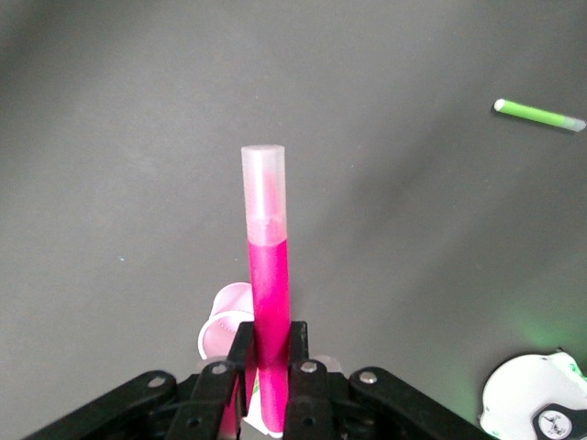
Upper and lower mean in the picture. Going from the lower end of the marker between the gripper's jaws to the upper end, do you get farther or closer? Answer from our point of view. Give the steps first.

Ends: upper (x=263, y=145); lower (x=275, y=435)
Axis, lower to upper (right, down, forward): [-0.02, -0.95, -0.30]
Result: closer

